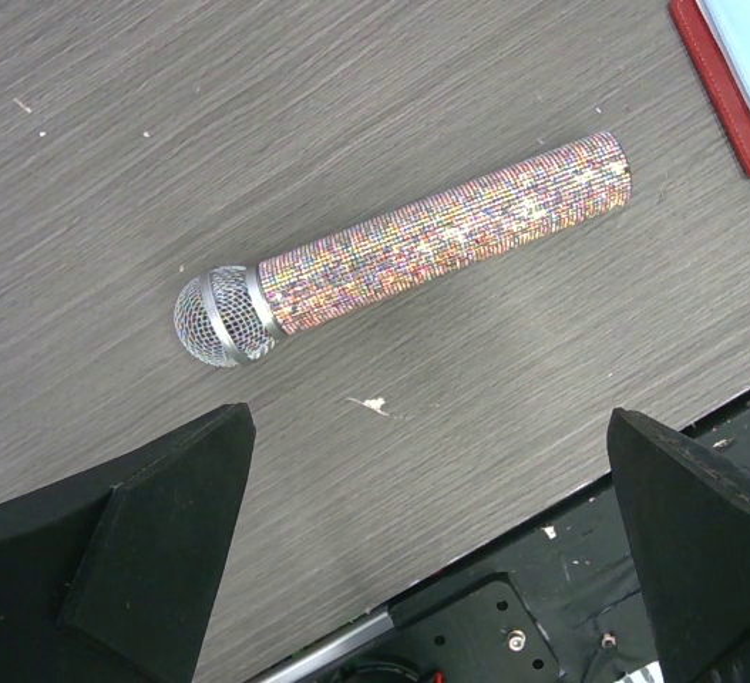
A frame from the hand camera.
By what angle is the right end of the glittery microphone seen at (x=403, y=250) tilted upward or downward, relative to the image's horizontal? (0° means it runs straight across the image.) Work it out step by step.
Ends: right (x=627, y=161); left (x=180, y=339)
Result: 22° upward
